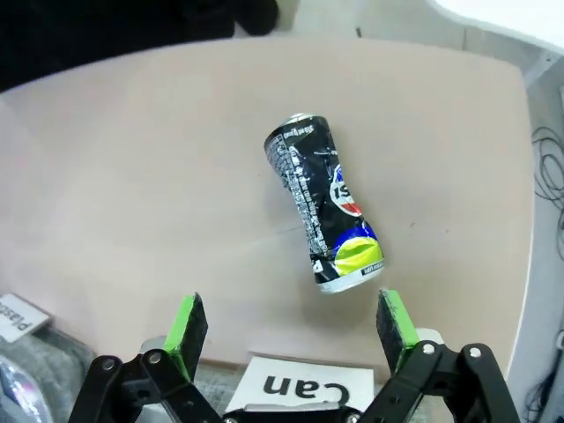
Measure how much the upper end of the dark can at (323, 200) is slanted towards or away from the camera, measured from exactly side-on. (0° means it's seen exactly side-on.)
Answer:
Away by 5 degrees
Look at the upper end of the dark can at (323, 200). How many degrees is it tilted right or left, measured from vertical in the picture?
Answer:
Left by 21 degrees
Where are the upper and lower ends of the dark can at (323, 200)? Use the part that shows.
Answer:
(289, 117) and (355, 285)
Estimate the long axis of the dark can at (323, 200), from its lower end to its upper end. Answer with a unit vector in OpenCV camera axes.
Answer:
x=-0.35, y=-0.93, z=0.10
